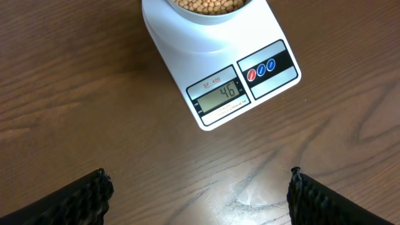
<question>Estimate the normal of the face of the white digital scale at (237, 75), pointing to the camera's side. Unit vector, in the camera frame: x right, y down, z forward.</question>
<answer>x=0.09, y=0.06, z=-0.99</answer>
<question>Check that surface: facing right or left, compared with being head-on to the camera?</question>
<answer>right</answer>
